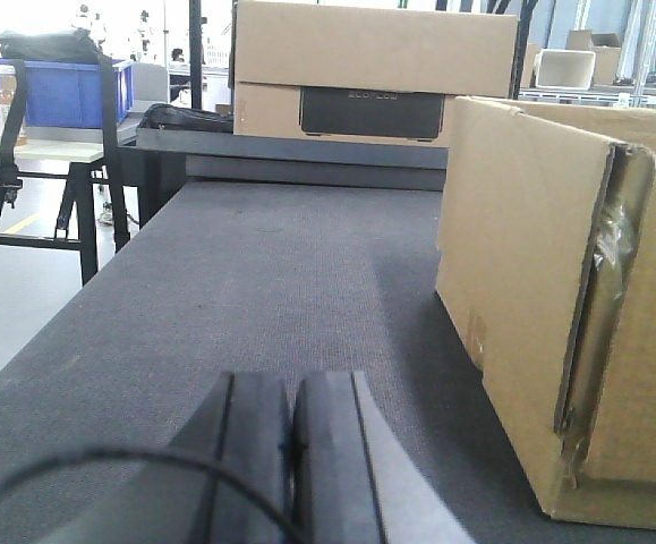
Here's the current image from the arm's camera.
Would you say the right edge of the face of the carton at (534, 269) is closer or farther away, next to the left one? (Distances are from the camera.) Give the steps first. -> Normal (right, down, forward): [-1.00, -0.01, -0.01]
Result: Closer
